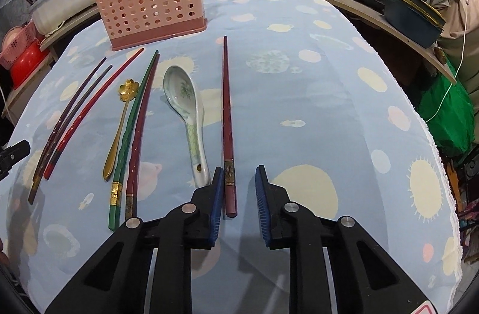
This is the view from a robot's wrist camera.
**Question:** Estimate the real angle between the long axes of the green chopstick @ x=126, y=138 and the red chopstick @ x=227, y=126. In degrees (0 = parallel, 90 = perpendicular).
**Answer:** 3°

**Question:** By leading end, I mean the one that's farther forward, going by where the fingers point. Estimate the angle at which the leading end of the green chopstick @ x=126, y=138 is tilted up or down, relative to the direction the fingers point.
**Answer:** 38° up

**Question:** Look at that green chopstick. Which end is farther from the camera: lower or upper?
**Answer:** the upper end

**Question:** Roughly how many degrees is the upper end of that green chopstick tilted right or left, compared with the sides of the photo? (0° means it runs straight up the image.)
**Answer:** 14° right

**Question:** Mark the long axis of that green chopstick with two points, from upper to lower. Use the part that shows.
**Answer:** x=157, y=50 and x=113, y=231

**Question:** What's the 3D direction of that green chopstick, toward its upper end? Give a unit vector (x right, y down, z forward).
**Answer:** [-0.12, -0.88, 0.46]

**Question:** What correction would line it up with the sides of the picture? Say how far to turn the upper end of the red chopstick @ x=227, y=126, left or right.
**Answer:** turn it 2° right

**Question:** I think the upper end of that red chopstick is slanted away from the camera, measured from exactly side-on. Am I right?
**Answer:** yes

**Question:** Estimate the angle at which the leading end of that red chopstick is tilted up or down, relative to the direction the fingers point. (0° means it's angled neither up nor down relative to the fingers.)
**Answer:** 37° up

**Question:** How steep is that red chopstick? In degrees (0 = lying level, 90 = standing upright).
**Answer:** 1°

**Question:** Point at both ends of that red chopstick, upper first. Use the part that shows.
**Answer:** x=225, y=36 and x=231, y=217

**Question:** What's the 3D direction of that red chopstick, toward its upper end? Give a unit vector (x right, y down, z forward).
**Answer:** [-0.07, -0.88, 0.48]

